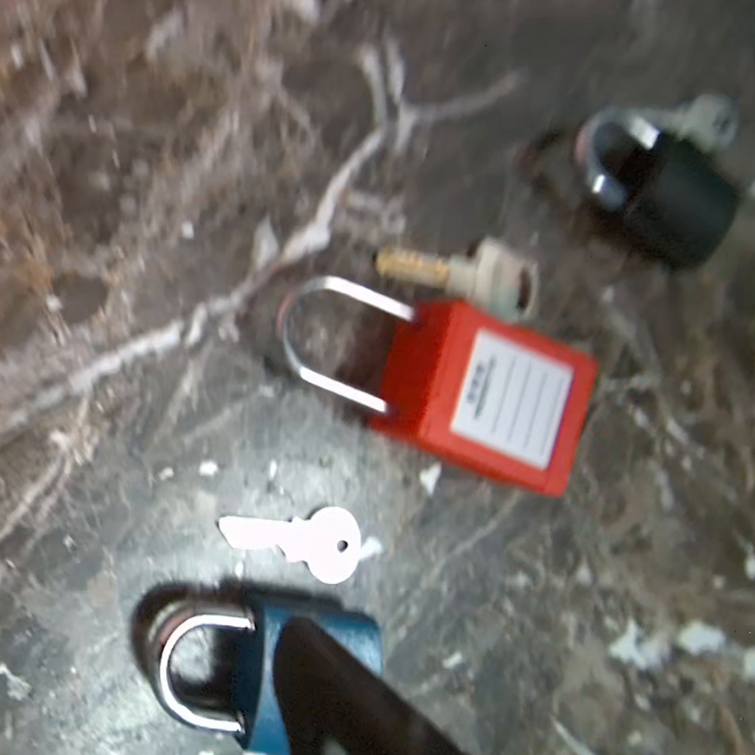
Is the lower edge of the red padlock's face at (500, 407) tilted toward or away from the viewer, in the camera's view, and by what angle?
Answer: away by 4°
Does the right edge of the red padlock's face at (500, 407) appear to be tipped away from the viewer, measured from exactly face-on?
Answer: yes
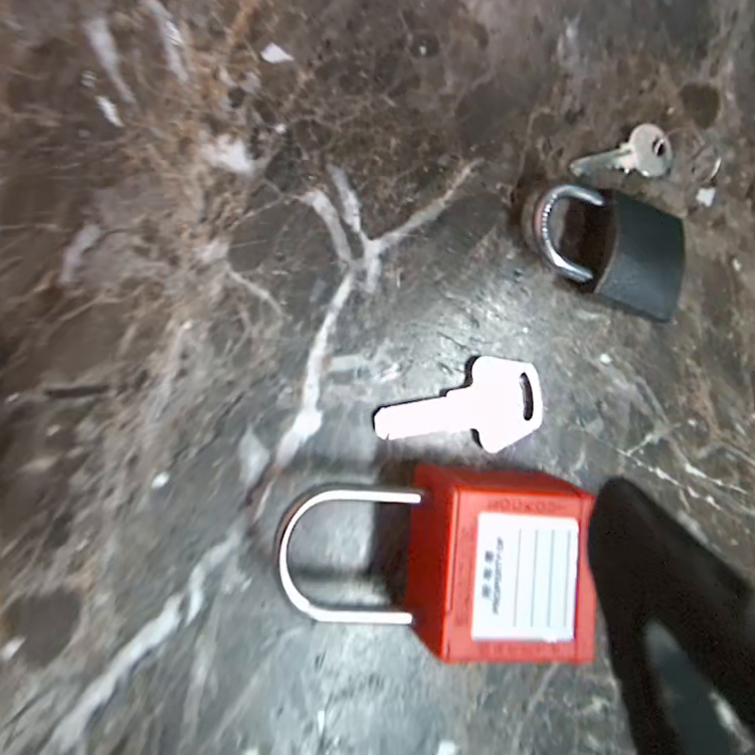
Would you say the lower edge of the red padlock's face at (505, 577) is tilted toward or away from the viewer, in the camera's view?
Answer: away
